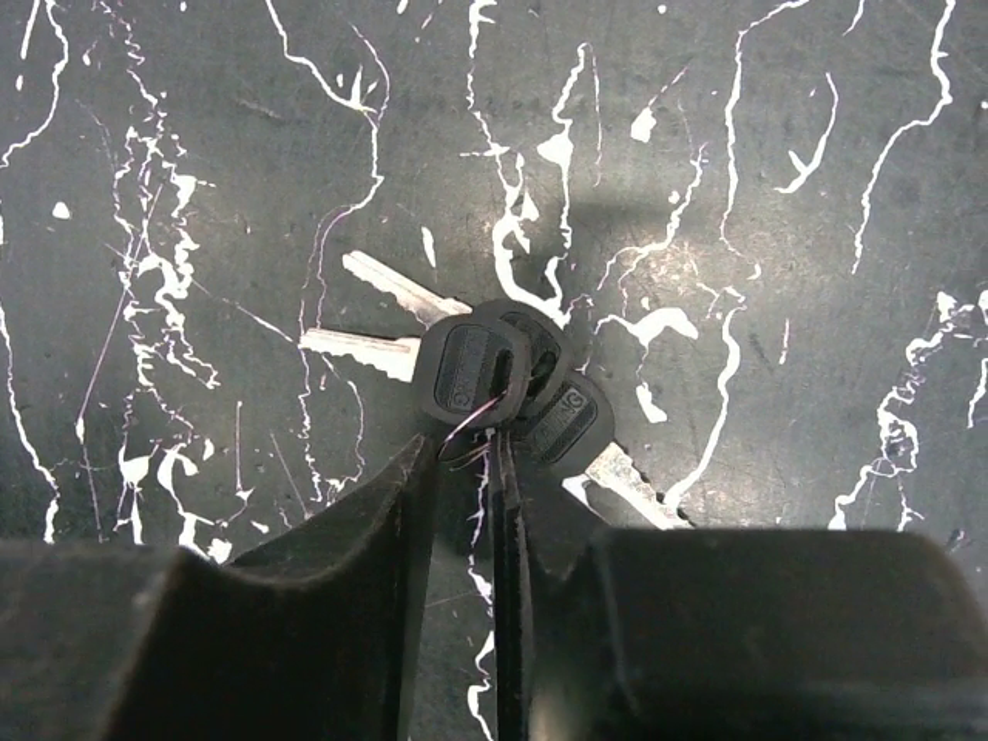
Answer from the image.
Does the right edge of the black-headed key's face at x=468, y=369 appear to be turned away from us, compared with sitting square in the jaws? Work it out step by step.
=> Normal (right, down, forward): x=-0.18, y=0.05, z=-0.98
Line between the fingertips: x=1.00, y=0.00, z=0.03
Result: No.
